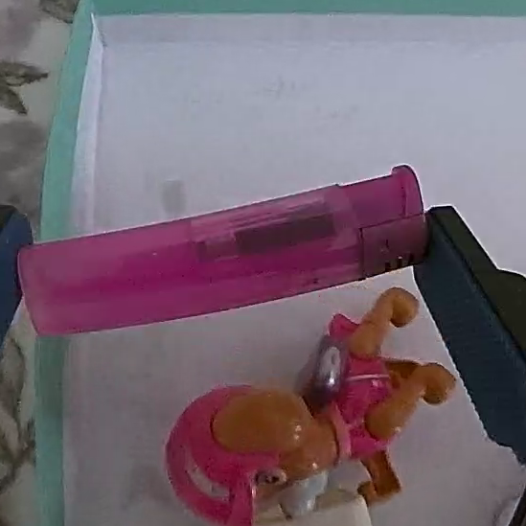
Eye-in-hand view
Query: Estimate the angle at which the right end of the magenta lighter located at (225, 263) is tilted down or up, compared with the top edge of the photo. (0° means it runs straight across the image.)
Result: Up by 13 deg.
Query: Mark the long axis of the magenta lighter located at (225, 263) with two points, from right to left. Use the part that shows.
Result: (425, 208) and (22, 301)
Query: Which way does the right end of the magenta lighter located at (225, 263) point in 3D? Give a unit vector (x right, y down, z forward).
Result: (0.97, -0.24, 0.01)
